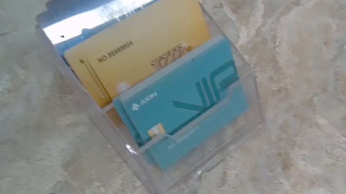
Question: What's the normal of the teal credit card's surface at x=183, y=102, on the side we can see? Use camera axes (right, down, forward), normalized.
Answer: [0.45, 0.26, -0.86]

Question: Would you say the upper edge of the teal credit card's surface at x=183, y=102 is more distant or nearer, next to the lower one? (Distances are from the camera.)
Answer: Nearer.

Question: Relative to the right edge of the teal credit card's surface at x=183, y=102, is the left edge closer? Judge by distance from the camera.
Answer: Yes.

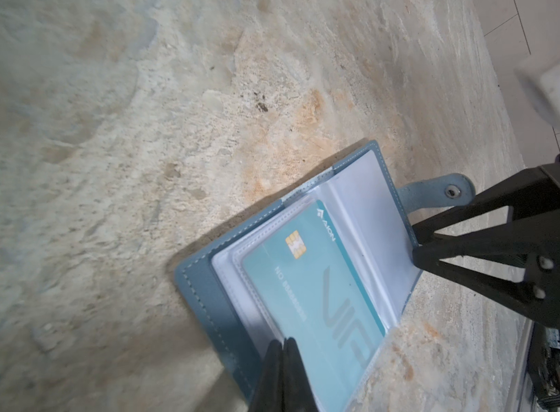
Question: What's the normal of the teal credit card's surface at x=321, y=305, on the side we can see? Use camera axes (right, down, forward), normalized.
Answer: [0.52, -0.20, -0.83]

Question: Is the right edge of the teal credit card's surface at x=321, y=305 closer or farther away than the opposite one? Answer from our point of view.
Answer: Farther away.

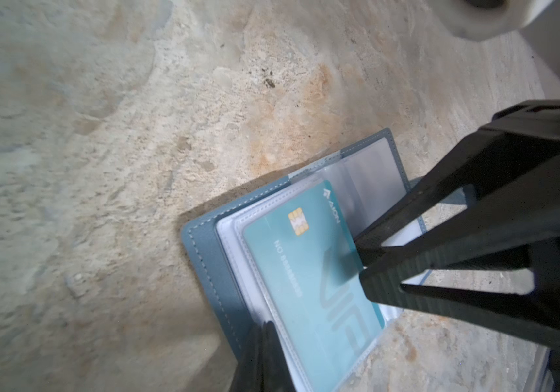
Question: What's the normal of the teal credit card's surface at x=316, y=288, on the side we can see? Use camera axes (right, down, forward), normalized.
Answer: [0.50, -0.16, -0.85]

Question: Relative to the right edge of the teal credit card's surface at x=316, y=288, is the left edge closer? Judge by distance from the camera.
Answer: Yes.

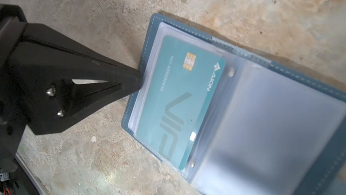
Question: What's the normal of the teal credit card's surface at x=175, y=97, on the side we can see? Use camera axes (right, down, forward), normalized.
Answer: [-0.55, 0.04, -0.83]

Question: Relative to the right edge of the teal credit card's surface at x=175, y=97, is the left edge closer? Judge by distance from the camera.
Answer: No.

